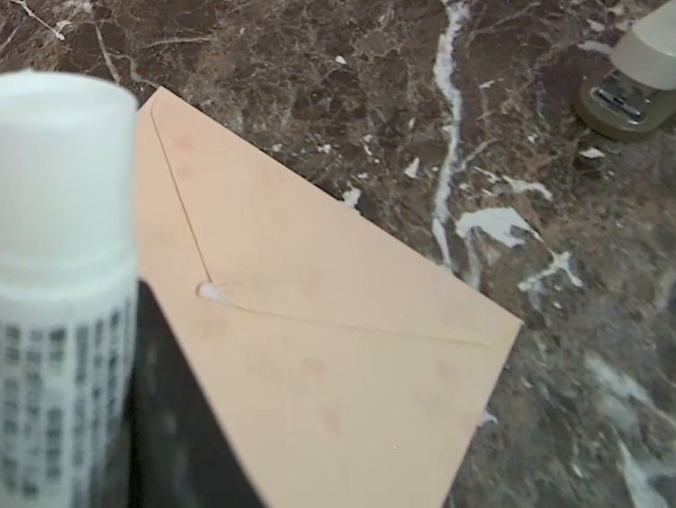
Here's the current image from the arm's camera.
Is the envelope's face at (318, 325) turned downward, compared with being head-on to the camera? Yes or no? no
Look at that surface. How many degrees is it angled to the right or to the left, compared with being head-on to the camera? right by 7°
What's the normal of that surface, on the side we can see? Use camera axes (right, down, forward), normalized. (0.14, -0.41, -0.90)
